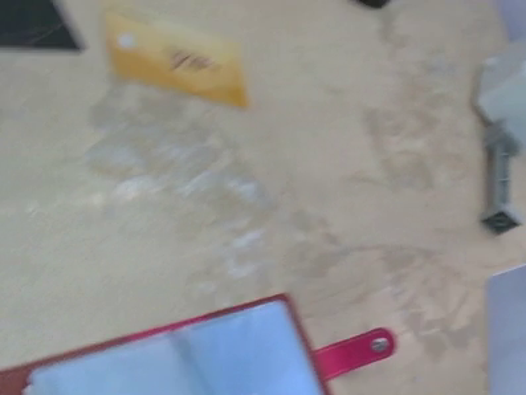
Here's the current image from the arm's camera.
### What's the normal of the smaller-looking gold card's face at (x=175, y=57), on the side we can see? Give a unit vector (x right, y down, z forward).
(0.50, -0.44, -0.75)

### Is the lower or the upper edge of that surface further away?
the upper edge

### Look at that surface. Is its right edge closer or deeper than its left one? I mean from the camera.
deeper

